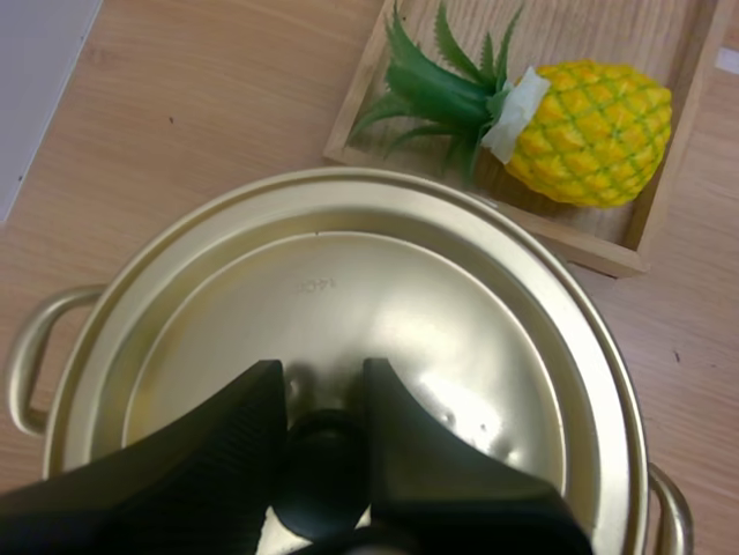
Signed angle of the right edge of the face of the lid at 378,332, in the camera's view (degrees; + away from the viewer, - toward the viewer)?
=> -1
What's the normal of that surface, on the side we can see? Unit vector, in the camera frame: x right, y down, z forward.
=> [-0.04, -0.12, -0.99]
